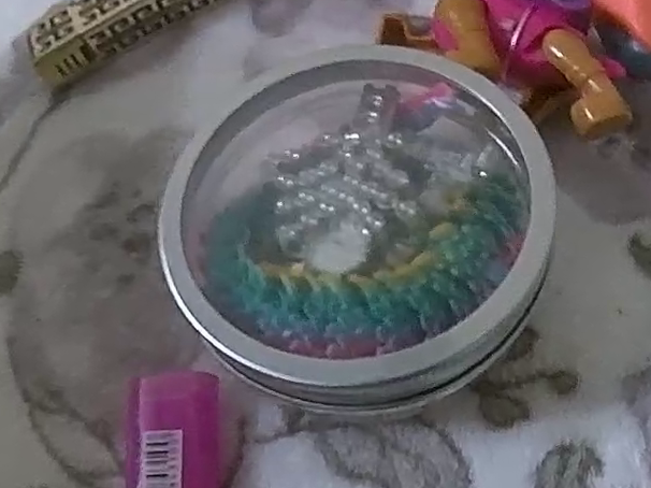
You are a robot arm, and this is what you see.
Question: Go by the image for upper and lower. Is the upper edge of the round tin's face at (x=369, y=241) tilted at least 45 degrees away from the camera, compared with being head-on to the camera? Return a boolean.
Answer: false

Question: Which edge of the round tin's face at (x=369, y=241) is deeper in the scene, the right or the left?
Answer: the left edge

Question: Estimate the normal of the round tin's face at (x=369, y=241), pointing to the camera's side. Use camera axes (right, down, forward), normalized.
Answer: x=-0.19, y=-0.50, z=-0.84

